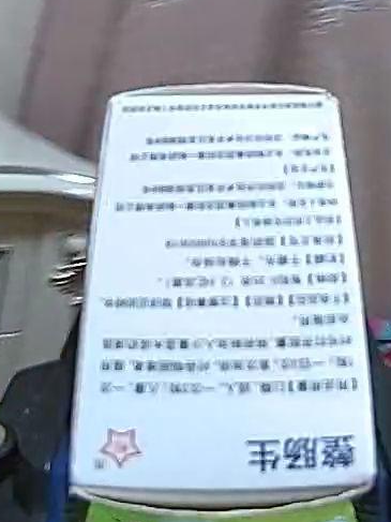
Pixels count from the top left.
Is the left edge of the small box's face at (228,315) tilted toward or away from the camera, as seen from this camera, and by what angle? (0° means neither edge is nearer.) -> Away from the camera by 1°
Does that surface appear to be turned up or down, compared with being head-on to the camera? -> Up
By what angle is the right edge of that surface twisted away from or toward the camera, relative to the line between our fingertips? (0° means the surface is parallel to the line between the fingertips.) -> Toward the camera by 2°
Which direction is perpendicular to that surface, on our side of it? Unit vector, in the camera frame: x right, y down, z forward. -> (-0.06, -0.41, -0.91)
